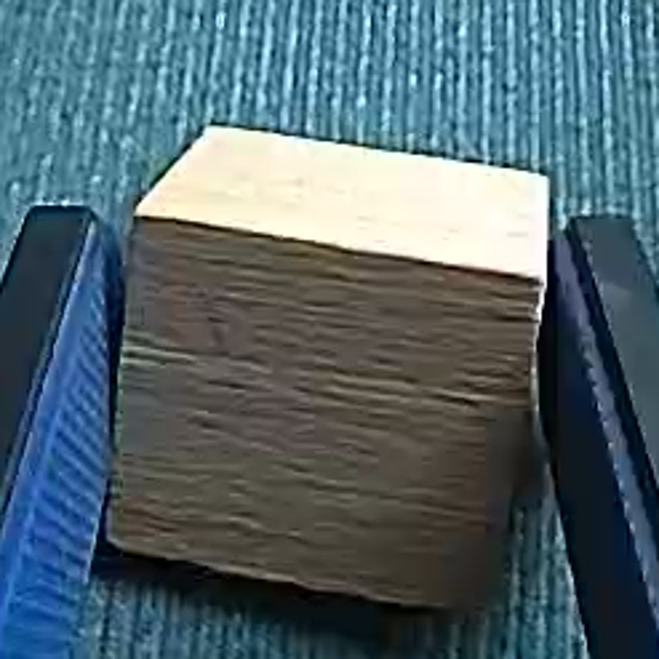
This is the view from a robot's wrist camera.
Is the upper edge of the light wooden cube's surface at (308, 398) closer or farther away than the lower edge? closer
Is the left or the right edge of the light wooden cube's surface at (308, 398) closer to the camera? right
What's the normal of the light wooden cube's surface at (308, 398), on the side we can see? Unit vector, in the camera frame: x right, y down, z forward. (-0.16, 0.36, -0.92)
